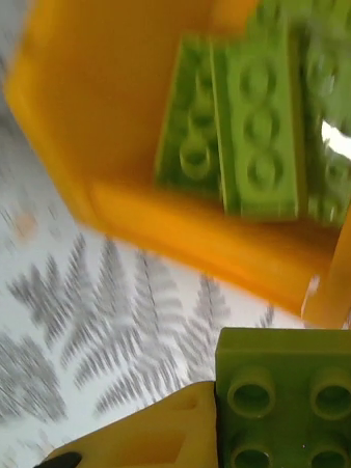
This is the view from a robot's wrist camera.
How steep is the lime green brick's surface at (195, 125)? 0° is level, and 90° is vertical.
5°

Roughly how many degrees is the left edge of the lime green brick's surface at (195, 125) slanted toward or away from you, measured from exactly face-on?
Away from me by 21°

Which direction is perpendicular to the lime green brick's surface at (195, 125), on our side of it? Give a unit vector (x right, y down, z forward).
[-0.39, 0.00, -0.92]

